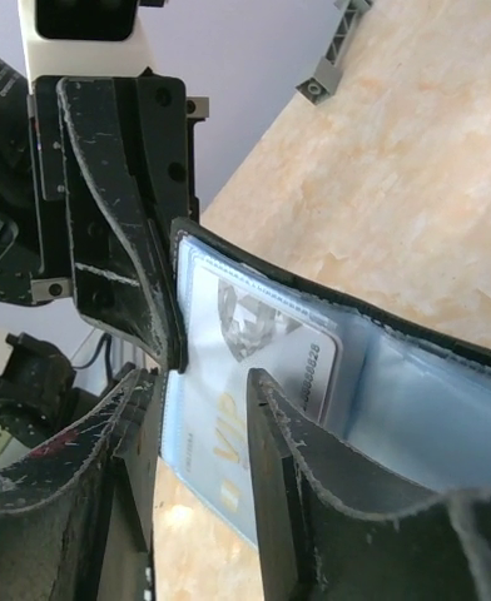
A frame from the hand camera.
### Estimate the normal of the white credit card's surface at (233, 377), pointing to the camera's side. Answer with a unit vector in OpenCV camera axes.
(-0.68, 0.21, -0.70)

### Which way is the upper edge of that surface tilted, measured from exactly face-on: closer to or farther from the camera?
Closer to the camera.

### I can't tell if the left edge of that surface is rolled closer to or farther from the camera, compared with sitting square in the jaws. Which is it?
Farther from the camera.

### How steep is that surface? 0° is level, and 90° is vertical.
43 degrees.

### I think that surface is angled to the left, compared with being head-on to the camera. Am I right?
Yes.

